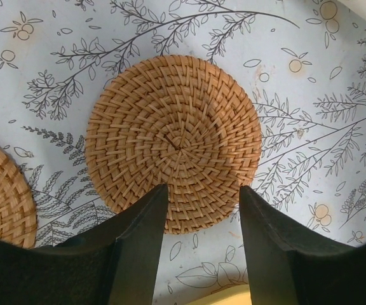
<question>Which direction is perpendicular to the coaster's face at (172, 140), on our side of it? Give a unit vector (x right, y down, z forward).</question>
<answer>x=0.10, y=0.10, z=-0.99</answer>
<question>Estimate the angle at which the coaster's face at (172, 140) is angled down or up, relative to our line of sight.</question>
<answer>Down by 3 degrees</answer>
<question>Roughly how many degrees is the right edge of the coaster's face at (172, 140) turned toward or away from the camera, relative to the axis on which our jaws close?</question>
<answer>Away by 11 degrees</answer>
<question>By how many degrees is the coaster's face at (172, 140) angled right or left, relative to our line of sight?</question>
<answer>Right by 4 degrees</answer>
